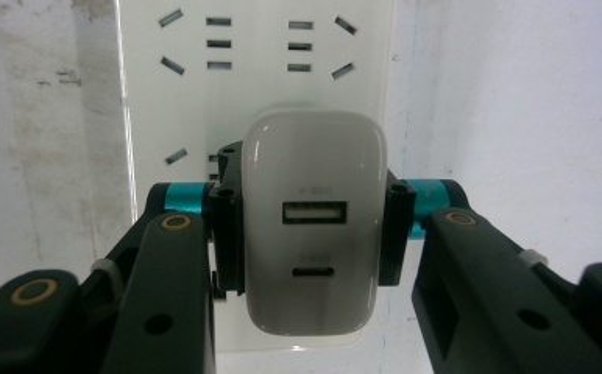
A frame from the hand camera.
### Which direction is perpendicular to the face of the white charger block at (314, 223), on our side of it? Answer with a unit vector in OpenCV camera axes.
x=0.10, y=0.23, z=-0.97

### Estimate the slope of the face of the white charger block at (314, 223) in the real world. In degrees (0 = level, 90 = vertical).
4°

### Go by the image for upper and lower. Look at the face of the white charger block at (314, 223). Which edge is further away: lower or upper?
lower

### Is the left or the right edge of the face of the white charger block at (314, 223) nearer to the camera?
left

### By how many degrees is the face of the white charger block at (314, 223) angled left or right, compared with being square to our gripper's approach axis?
1° right

